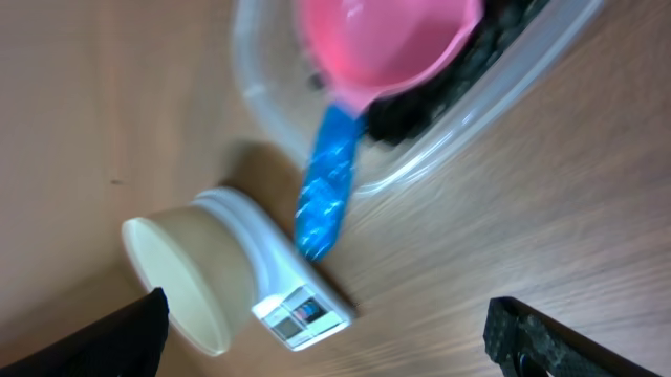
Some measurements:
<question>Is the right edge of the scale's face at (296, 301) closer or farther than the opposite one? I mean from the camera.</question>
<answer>Closer</answer>
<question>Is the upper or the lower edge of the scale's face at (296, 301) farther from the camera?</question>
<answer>Lower</answer>
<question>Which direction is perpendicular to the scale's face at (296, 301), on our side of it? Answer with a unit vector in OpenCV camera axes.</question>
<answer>(-0.54, 0.48, -0.69)</answer>
